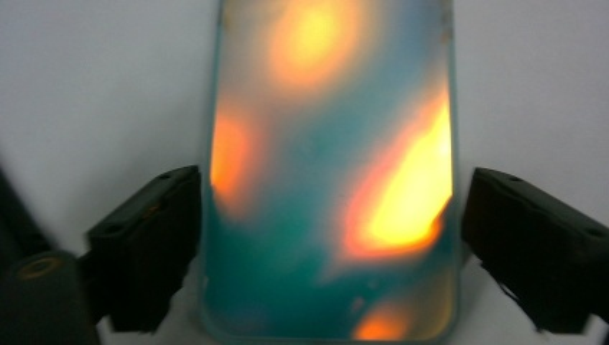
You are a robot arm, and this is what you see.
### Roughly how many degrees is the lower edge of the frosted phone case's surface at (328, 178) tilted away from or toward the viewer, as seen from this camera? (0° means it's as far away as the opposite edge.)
5° toward.

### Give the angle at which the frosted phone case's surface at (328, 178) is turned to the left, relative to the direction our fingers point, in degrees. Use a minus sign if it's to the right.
0

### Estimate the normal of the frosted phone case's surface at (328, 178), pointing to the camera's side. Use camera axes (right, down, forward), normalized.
[-0.01, -0.11, -0.99]

